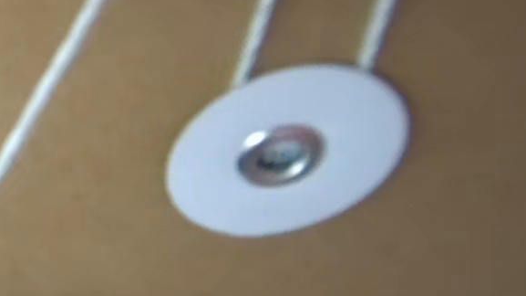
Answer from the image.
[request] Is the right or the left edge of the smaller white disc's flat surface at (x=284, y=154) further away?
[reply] The right edge
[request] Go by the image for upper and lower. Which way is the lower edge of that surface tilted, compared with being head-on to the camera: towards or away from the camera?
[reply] Away from the camera
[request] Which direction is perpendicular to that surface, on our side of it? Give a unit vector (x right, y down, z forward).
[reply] x=0.31, y=0.59, z=-0.75
